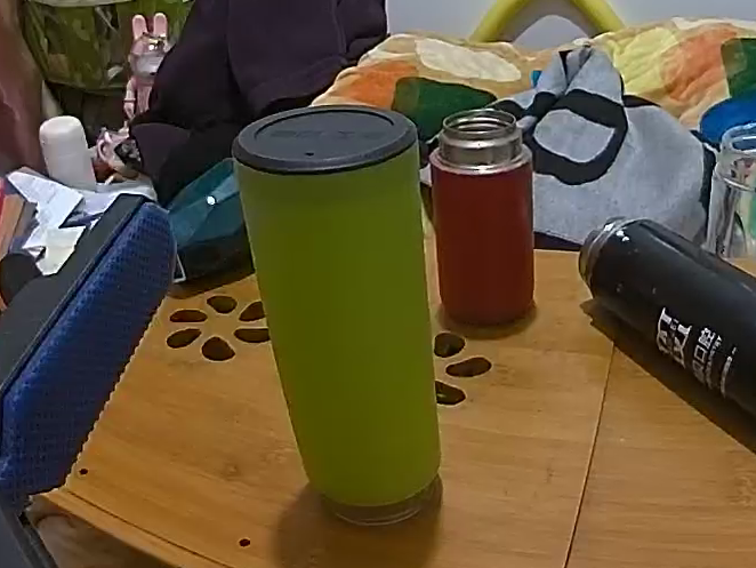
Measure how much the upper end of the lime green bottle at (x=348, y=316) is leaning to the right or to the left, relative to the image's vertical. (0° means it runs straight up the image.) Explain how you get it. Ends: upper (x=315, y=106); lower (x=391, y=521)
Result: Left by 10°.
